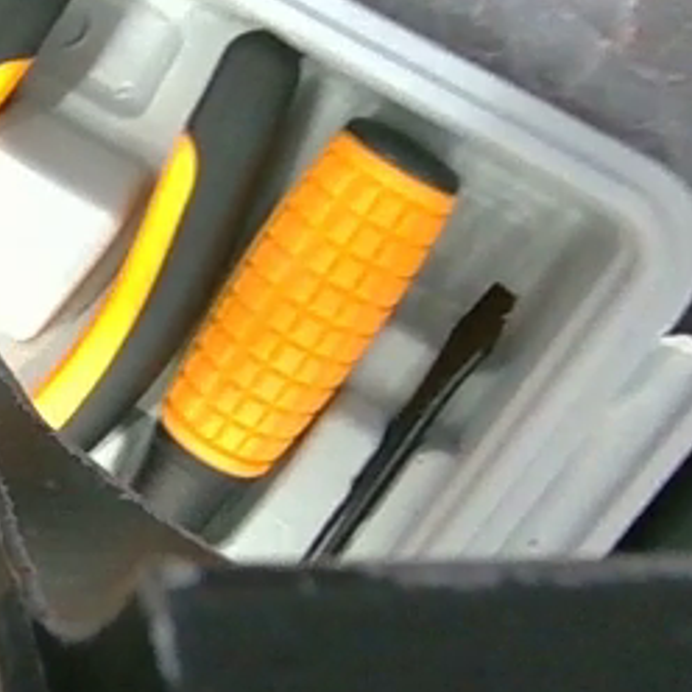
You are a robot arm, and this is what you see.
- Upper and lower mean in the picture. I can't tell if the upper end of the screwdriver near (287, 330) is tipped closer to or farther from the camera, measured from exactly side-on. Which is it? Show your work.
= Ends: upper (406, 135); lower (170, 521)
Axis, lower to upper (right, down, forward): x=0.51, y=-0.82, z=-0.25
Result: Closer to the camera.
